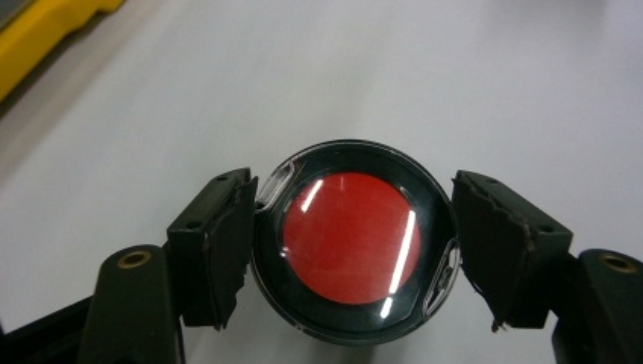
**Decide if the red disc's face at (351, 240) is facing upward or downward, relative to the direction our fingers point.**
Up

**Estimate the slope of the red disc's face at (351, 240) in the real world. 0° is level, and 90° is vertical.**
3 degrees

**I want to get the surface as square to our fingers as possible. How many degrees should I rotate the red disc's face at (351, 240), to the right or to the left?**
Turn it 3 degrees left

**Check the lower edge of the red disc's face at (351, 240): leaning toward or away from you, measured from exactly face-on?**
Toward

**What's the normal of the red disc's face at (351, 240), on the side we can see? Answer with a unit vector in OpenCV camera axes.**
(0.03, -0.45, -0.89)

